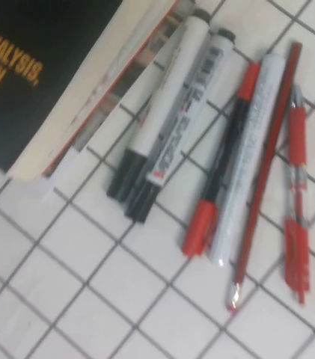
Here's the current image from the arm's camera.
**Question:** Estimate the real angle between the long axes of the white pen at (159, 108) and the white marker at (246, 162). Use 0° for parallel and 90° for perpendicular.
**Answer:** 11°

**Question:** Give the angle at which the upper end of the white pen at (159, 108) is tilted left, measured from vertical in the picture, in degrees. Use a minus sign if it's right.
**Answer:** -26

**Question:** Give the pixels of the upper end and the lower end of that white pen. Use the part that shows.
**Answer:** (207, 12) and (114, 198)

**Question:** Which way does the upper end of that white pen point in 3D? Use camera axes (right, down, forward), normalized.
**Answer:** [0.45, -0.89, -0.06]

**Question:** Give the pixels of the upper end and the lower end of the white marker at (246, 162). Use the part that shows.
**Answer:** (276, 55) and (217, 265)

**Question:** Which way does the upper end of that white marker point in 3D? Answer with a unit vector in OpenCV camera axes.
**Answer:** [0.26, -0.96, -0.03]

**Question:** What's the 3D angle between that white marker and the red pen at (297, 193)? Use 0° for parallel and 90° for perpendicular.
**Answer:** 15°

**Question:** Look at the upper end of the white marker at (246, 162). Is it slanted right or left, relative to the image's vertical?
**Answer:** right

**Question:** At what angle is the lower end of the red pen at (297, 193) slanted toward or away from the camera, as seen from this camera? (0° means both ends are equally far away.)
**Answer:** 1° toward the camera

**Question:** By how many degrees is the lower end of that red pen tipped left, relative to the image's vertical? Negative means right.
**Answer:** 0

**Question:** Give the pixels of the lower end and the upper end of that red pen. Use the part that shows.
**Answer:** (297, 303) and (298, 84)

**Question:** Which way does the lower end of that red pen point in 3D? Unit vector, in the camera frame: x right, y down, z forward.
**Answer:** [-0.02, 1.00, -0.04]

